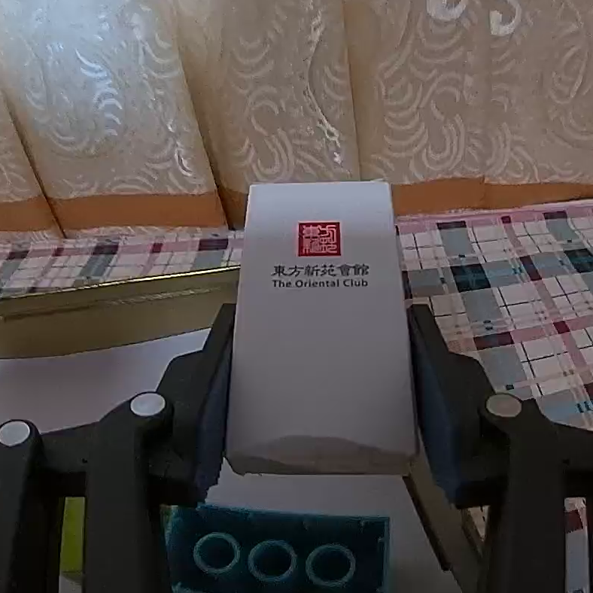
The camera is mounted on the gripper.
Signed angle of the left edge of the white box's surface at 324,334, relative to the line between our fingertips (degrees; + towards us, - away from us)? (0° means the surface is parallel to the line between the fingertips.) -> -2
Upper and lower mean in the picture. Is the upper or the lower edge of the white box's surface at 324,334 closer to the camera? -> Lower
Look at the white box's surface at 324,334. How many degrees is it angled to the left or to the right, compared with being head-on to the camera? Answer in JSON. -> {"direction": "left", "degrees": 1}
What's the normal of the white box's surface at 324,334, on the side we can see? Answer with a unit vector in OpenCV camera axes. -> [-0.07, -0.47, -0.88]
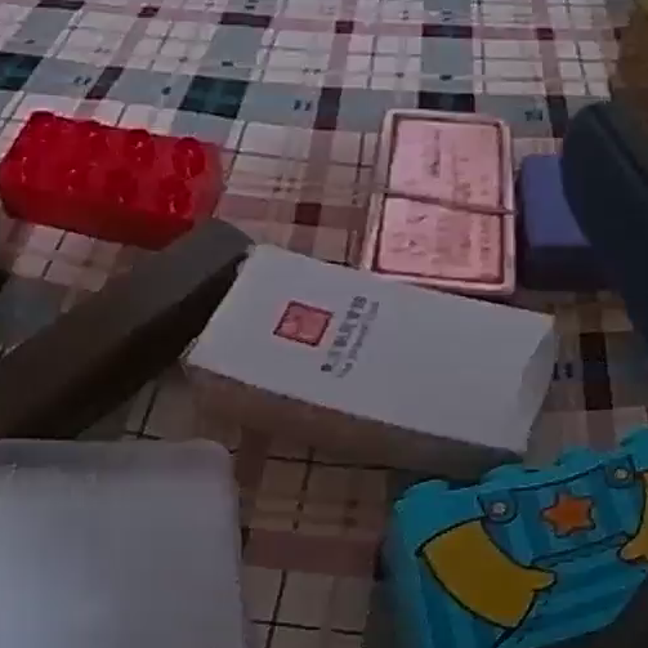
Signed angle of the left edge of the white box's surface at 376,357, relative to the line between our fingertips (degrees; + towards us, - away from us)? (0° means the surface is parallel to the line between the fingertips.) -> -3
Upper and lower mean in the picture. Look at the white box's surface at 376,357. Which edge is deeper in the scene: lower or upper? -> Upper
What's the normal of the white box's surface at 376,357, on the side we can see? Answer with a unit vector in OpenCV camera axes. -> [0.03, -0.57, -0.82]
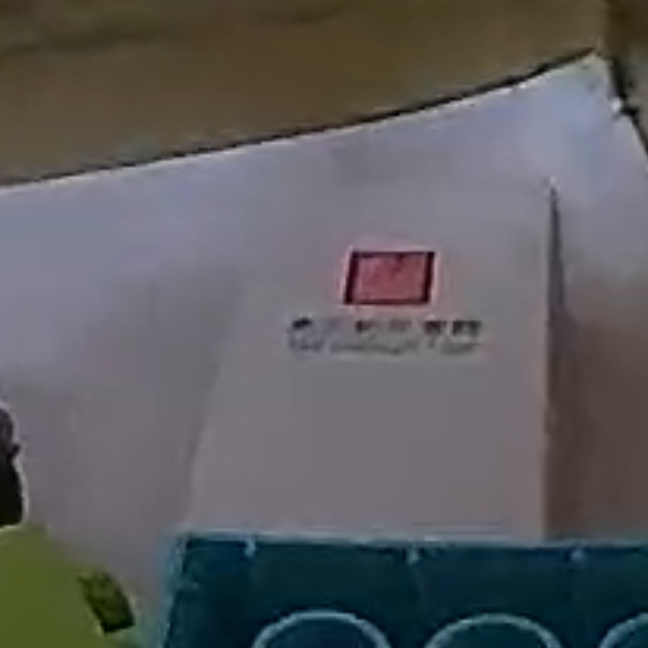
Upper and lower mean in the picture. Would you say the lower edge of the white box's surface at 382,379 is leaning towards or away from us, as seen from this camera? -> Towards
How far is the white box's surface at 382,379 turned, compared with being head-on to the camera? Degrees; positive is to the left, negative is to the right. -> 9
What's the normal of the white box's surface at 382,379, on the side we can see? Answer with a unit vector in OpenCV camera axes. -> [-0.12, -0.71, -0.70]
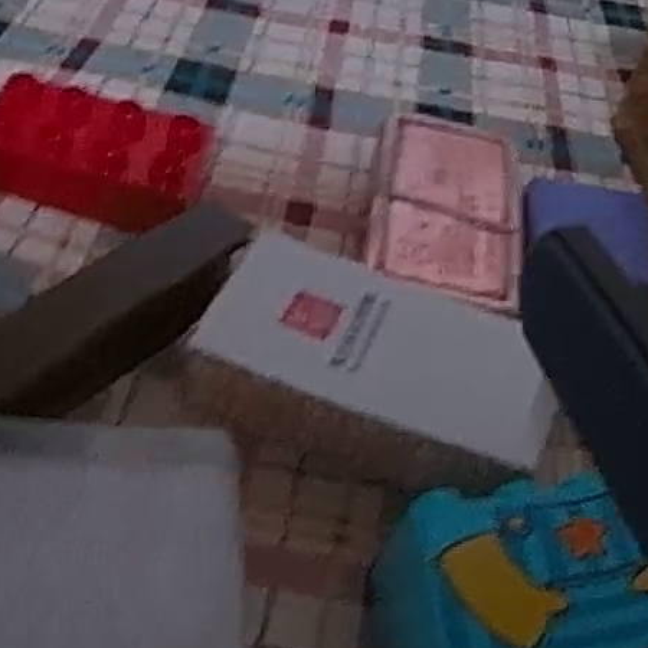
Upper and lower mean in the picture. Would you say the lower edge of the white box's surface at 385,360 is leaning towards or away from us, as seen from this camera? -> Towards
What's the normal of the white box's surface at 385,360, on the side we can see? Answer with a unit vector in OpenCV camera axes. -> [0.18, -0.62, -0.76]
